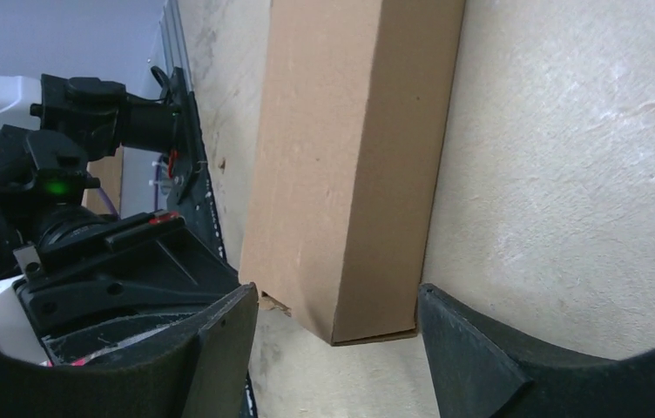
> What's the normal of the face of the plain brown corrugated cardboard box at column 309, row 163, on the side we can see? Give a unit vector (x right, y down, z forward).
[-0.78, -0.07, -0.62]
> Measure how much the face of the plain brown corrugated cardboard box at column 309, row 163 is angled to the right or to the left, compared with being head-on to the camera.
left by 55°
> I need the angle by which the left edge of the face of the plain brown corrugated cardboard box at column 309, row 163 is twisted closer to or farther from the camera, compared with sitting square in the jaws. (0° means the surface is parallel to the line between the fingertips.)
farther by 49°
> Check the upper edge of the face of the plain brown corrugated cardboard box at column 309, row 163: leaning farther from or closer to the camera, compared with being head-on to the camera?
farther
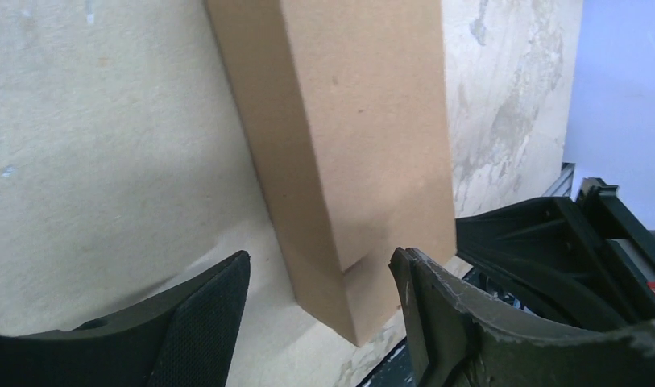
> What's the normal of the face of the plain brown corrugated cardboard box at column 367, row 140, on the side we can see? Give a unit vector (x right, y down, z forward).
[0.66, 0.19, -0.73]
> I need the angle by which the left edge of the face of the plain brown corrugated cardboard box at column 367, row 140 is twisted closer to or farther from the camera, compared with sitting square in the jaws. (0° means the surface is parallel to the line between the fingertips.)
closer by 44°
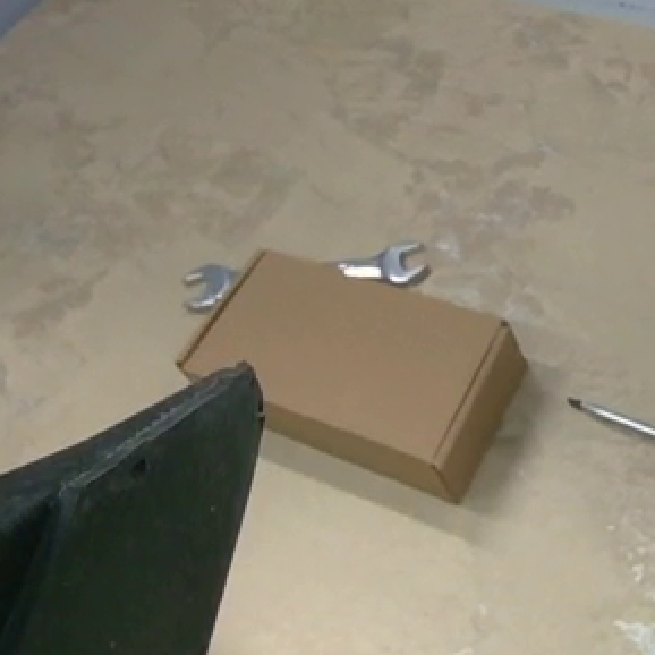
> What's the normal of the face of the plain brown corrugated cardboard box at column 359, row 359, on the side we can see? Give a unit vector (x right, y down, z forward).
[-0.34, -0.51, -0.79]
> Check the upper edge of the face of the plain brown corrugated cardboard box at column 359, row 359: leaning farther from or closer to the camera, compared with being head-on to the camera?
farther
